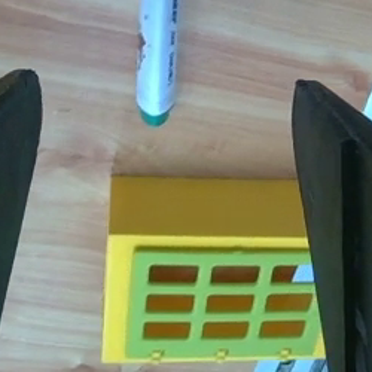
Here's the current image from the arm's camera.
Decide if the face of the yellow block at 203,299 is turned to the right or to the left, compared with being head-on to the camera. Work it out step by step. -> Normal (right, down, forward): (0.09, 0.63, -0.77)
Result: right
